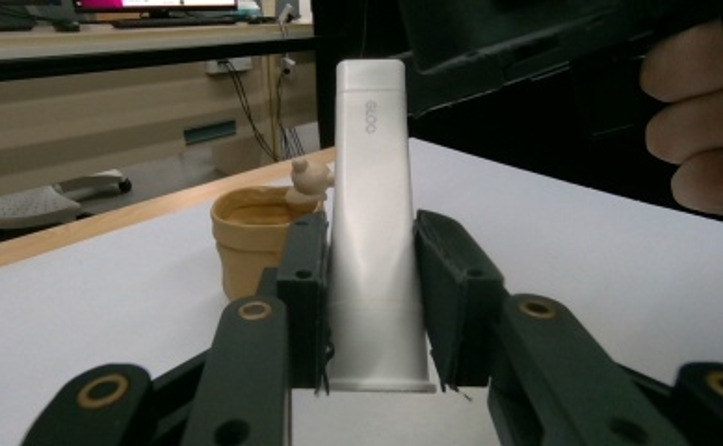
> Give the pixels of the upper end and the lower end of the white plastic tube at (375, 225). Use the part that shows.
(370, 60) and (379, 390)
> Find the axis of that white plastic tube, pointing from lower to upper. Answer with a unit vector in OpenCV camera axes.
x=-0.01, y=-0.92, z=0.39
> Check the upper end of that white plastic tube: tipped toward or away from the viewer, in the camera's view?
Away from the viewer.
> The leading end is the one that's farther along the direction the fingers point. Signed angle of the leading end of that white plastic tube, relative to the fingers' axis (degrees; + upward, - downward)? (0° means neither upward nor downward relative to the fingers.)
49
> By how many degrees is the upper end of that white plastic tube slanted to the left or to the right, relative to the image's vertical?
To the left by 1 degree.
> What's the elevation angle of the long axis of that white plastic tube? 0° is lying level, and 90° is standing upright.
38 degrees.
